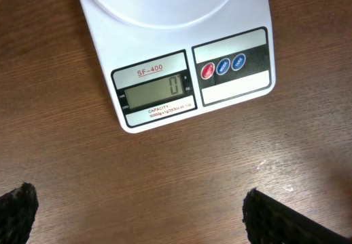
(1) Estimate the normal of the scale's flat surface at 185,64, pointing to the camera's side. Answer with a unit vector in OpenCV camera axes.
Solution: [0.22, 0.29, -0.93]
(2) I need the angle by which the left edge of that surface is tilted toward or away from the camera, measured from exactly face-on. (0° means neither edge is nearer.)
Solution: 15 deg toward
